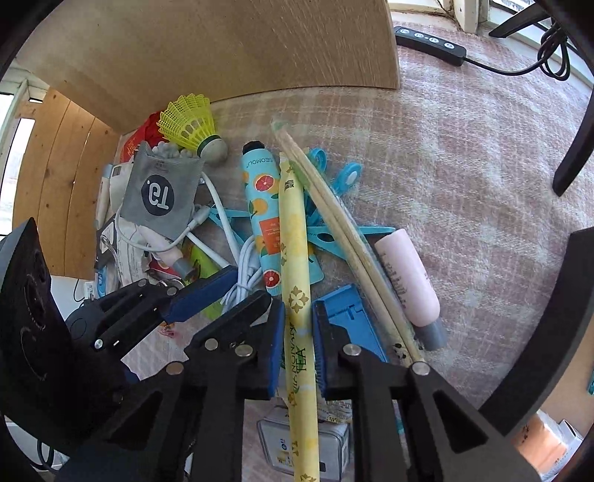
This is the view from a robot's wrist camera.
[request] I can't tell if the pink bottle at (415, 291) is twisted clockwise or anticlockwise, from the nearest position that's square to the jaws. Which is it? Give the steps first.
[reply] Ends: upper (387, 234); lower (438, 349)
Axis, lower to upper (right, down, forward): (-0.44, -0.88, 0.19)
Fingers: (0.00, -0.23, 0.97)
Result: anticlockwise
